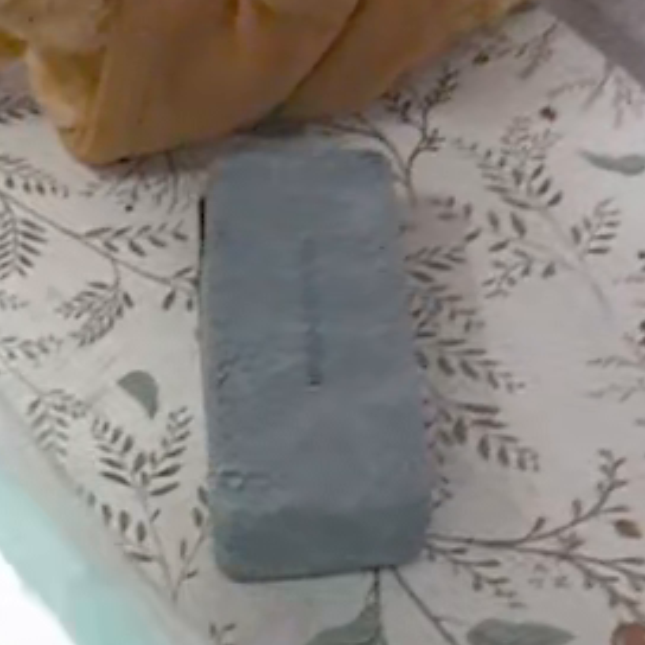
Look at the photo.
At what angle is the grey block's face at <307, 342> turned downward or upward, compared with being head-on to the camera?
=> 48 degrees up
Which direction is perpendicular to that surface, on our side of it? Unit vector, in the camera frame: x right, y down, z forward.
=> [-0.02, -0.75, -0.66]
